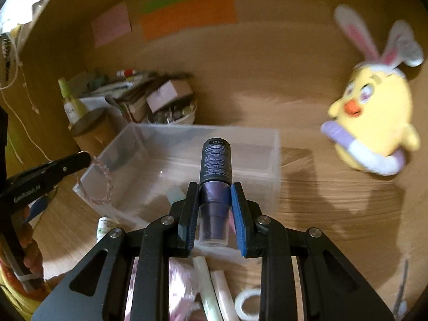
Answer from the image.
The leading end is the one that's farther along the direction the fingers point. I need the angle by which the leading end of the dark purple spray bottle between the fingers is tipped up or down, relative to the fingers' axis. 35° up
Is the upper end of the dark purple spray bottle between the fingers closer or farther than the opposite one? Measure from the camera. farther
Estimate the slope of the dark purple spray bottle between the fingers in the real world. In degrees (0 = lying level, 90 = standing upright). 8°
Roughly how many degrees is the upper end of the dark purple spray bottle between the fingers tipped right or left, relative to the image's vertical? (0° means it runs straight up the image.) 2° right
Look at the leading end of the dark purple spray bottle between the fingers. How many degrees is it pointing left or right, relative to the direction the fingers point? 2° right
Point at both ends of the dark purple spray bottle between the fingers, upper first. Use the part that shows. (216,137) and (213,246)
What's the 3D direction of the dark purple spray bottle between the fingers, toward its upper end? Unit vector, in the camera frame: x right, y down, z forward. [0.03, -0.81, 0.58]
